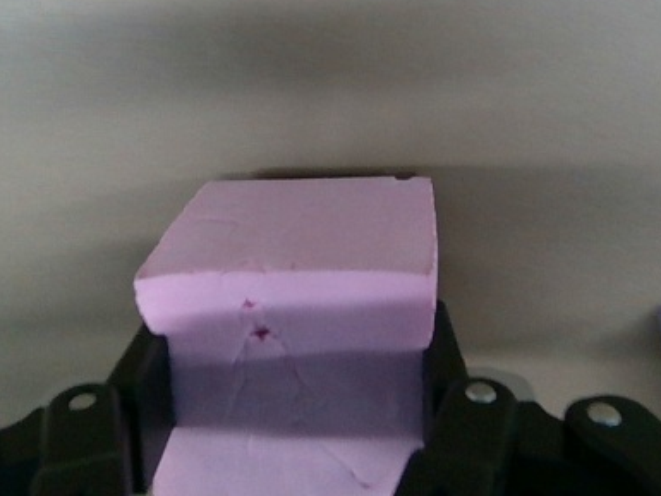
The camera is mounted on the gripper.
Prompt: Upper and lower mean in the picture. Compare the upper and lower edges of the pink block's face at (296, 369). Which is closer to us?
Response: The upper edge.

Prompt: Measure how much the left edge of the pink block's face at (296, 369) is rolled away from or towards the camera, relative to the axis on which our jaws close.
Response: Away from the camera by 5°.

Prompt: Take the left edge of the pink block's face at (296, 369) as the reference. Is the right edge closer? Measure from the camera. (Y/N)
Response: Y

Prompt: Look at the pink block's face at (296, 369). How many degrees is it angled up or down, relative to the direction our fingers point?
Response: Down by 5°.

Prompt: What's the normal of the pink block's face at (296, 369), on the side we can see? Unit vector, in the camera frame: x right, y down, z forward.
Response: [-0.10, 0.43, -0.90]

